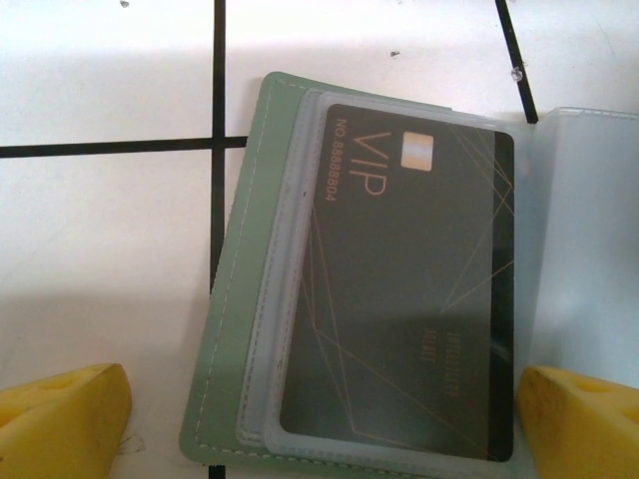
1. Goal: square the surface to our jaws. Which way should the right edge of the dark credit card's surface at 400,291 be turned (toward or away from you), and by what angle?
Turn it 3° toward me.
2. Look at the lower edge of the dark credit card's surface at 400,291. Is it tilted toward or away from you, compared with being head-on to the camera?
Toward.
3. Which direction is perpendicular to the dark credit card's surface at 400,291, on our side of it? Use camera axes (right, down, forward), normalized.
x=0.05, y=-0.29, z=-0.95
